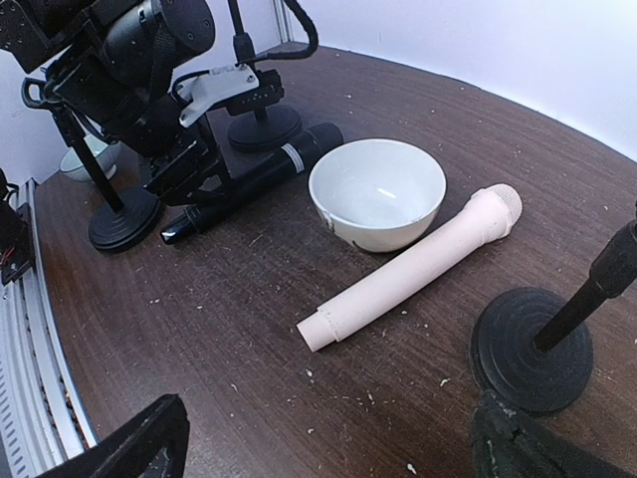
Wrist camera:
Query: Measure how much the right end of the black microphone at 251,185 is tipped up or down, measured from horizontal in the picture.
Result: 33° up
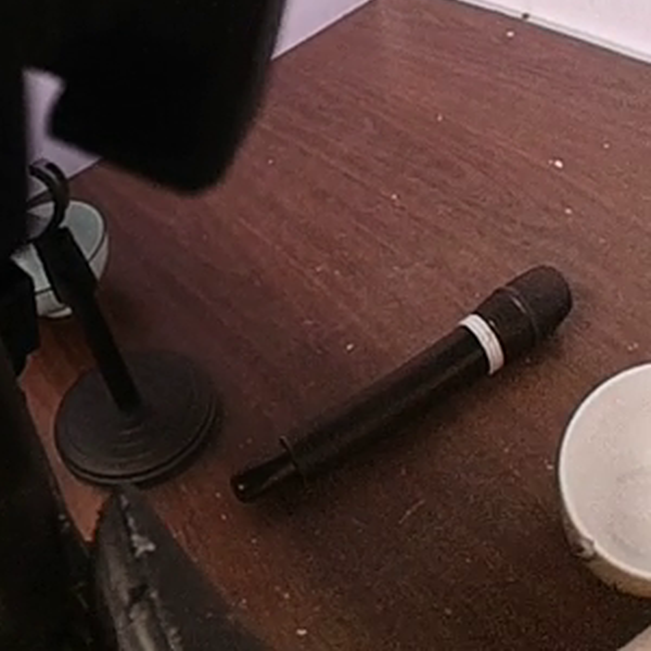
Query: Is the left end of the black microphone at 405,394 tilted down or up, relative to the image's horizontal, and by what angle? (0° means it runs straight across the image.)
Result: 32° down
